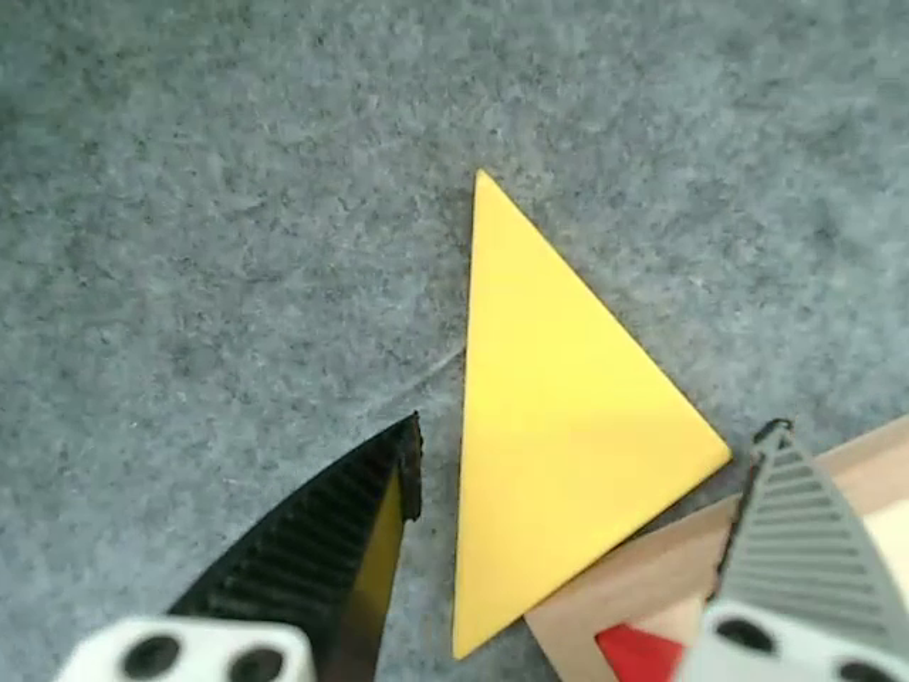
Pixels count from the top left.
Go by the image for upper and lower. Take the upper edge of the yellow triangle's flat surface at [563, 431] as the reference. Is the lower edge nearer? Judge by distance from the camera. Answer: No
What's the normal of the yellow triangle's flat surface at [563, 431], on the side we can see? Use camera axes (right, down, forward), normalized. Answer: (-0.18, 0.14, -0.97)
